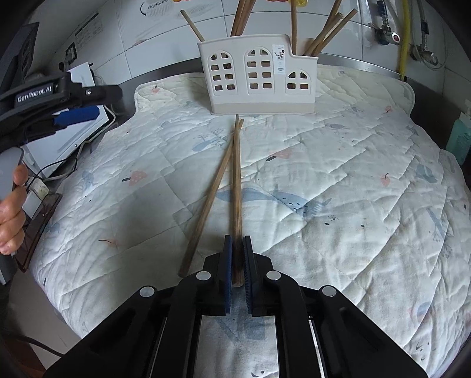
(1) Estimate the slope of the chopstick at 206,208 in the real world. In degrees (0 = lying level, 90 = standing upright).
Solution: 2°
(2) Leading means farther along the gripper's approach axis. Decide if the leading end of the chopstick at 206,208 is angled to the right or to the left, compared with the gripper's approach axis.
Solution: right
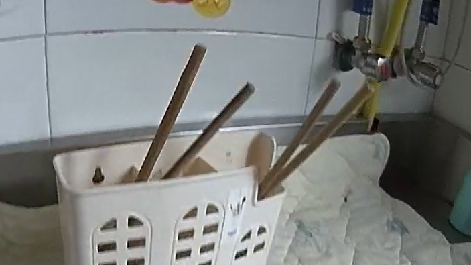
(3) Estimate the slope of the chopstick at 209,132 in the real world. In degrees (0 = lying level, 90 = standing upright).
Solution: 56°
